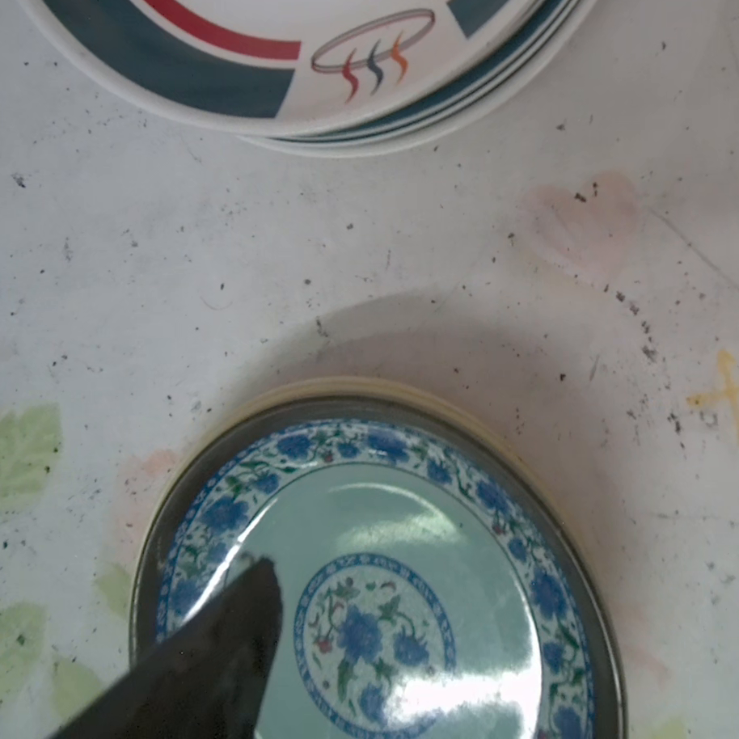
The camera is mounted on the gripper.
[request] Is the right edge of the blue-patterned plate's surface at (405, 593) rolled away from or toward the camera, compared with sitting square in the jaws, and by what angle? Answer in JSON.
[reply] {"direction": "toward", "degrees": 13}
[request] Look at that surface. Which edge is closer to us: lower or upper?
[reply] upper
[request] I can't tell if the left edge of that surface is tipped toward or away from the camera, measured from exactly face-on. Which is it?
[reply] away
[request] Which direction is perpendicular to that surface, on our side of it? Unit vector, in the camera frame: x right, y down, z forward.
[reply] x=-0.50, y=0.18, z=-0.85
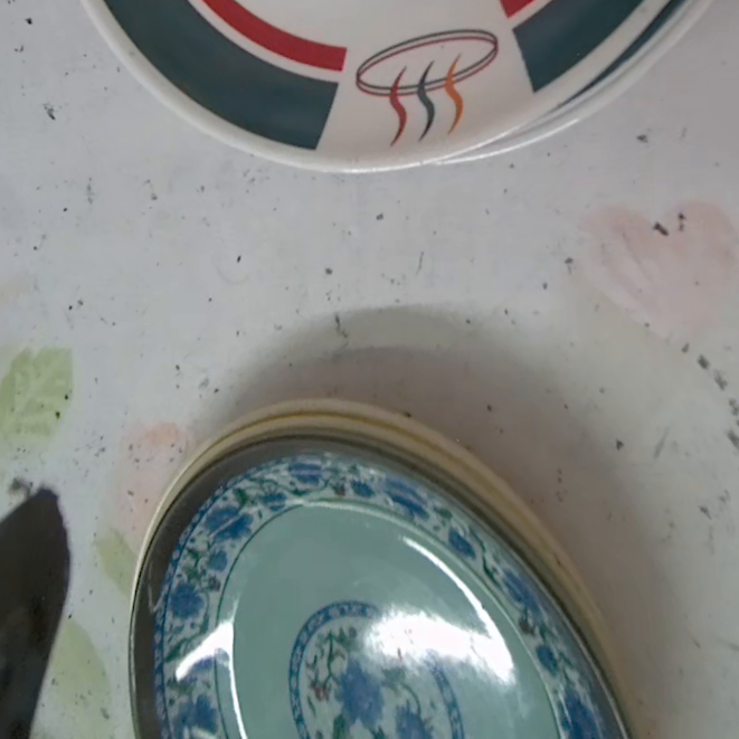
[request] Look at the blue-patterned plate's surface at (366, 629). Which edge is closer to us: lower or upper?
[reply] upper
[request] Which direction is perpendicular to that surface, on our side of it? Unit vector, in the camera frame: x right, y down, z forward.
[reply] x=-0.50, y=0.32, z=-0.80
